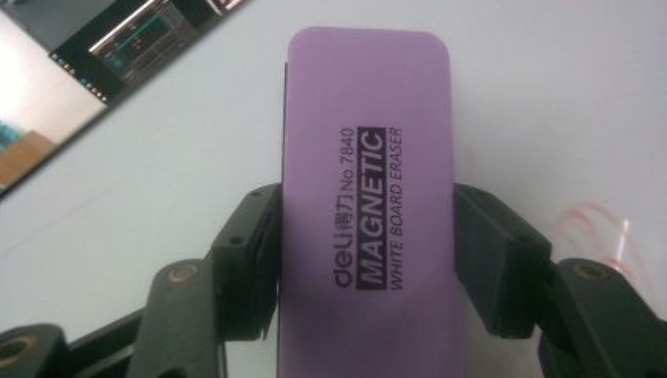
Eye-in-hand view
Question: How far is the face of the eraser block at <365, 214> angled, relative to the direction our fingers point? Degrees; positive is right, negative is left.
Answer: 2

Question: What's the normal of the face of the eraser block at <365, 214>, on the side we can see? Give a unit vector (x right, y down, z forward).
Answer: [0.04, -0.10, -0.99]

